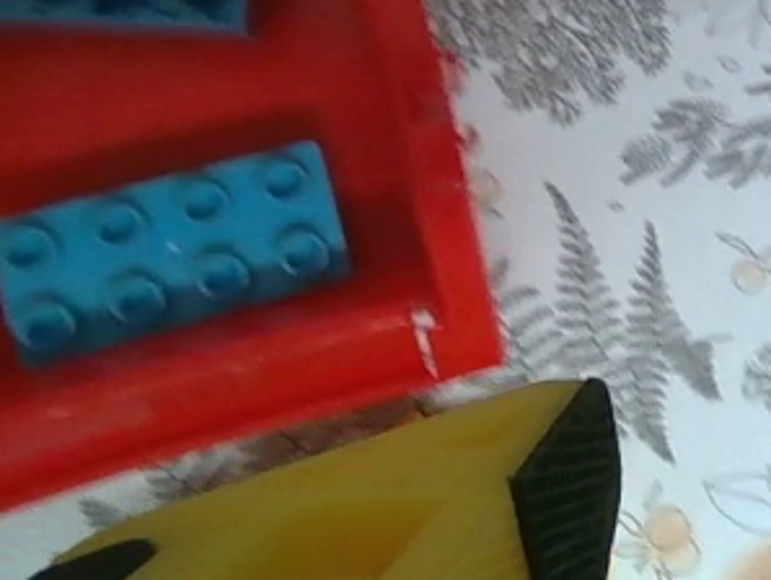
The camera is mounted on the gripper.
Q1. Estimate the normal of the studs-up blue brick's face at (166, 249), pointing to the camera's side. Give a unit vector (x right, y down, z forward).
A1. (-0.06, 0.05, -1.00)

